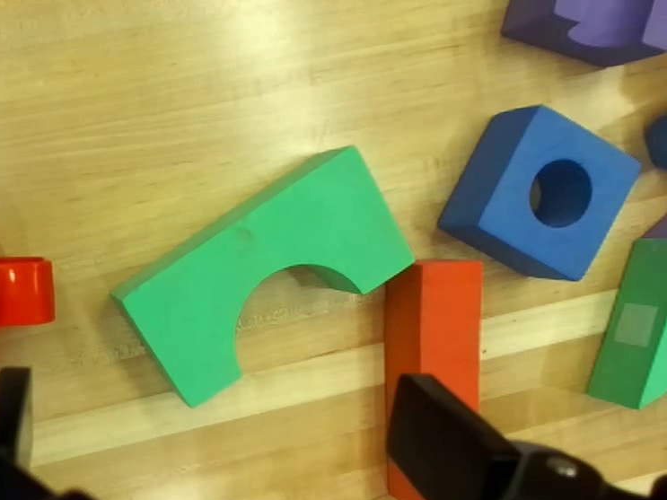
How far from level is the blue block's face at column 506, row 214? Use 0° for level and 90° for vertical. 1°
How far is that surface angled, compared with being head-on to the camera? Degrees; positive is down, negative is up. 0
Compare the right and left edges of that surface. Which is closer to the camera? the left edge
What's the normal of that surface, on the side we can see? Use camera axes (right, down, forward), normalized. x=0.45, y=0.03, z=-0.89
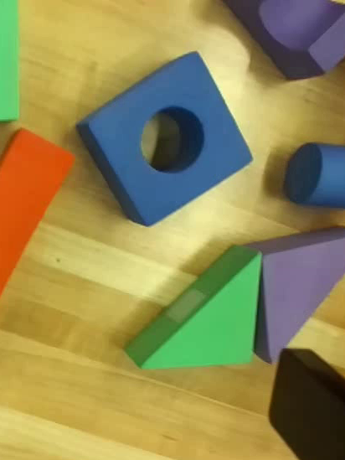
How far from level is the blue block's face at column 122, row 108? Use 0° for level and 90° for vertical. 0°
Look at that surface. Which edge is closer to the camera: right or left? the left edge
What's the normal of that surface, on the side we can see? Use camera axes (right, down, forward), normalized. x=0.34, y=0.12, z=-0.93
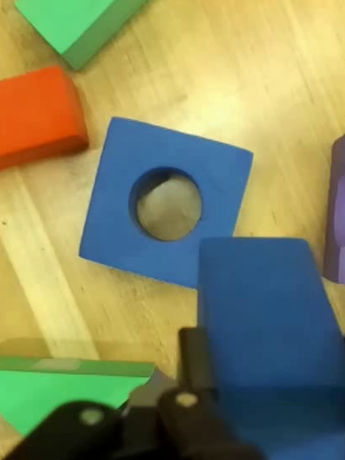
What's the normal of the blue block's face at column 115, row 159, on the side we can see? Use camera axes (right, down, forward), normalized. x=-0.07, y=0.00, z=-1.00
